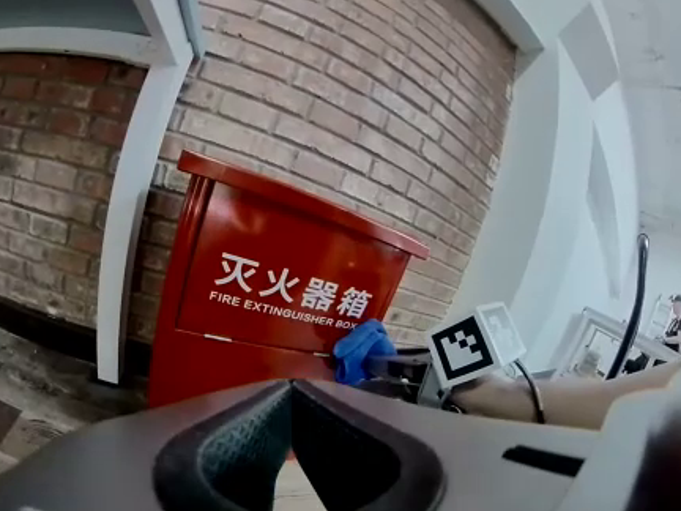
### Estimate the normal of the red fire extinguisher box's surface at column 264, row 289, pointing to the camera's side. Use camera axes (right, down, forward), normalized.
[0.40, 0.26, -0.88]

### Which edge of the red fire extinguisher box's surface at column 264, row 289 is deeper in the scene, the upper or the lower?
Lower

